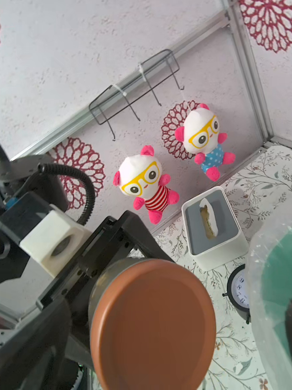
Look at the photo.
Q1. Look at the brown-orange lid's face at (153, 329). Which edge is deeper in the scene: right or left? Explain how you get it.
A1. Normal (right, down, forward): [0.31, -0.05, -0.95]
Result: right

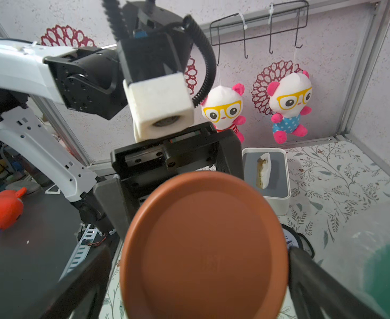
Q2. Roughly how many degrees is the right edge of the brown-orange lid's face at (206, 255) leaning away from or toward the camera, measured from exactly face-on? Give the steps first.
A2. Normal (right, down, forward): [0.03, -0.07, -1.00]
Result: away by 6 degrees

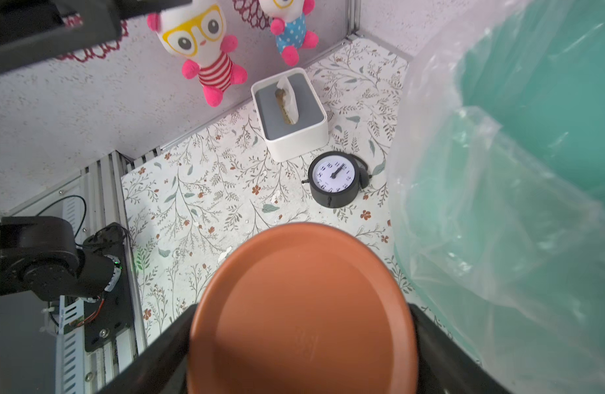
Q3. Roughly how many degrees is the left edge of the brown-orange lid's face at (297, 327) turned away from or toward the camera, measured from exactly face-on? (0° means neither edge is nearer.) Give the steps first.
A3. Normal (right, down, forward): [0.02, -0.41, -0.91]
Result: 0 degrees

